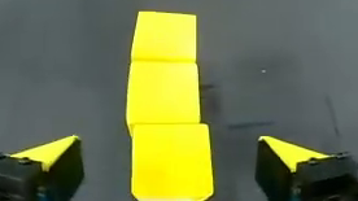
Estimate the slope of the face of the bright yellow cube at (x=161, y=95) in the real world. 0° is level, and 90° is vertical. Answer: 2°.
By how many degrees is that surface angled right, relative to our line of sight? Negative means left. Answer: 0
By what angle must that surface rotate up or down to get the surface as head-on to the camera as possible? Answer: Turn it down by 25°.
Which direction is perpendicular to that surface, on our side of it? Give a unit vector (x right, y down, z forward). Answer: [0.05, -0.41, -0.91]
